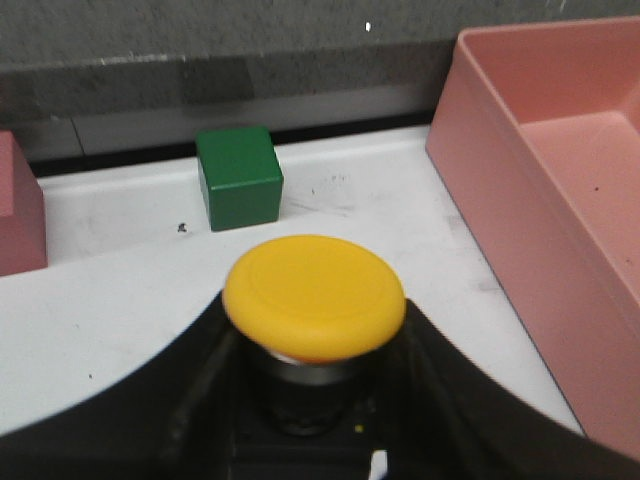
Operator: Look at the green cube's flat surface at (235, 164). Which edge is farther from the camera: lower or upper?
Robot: The upper edge.
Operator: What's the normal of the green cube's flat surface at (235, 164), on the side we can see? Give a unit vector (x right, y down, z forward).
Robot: (0.14, -0.48, -0.86)
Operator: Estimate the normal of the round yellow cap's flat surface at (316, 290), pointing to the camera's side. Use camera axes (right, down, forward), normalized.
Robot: (0.10, -0.83, -0.56)
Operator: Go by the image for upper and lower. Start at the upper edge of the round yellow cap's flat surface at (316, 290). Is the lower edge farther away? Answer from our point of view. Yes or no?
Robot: No.
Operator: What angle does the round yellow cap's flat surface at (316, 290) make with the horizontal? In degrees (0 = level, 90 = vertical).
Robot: 24°.
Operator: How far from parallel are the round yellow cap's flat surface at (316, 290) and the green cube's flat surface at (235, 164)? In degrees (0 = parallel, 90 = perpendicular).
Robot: 27°.
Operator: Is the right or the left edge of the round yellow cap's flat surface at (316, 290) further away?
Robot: The right edge.
